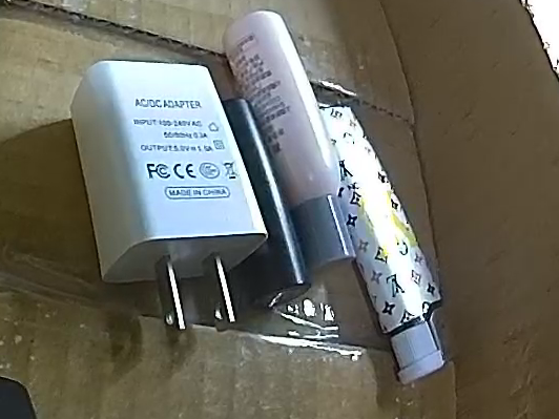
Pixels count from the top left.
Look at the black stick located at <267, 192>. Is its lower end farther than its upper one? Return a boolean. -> False
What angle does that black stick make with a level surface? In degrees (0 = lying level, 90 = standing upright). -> 2 deg
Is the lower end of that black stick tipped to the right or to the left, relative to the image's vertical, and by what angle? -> 17 deg right
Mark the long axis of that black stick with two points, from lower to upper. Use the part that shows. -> <294, 288> and <234, 97>
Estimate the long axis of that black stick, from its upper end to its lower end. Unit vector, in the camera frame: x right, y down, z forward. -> [0.31, 0.91, -0.27]
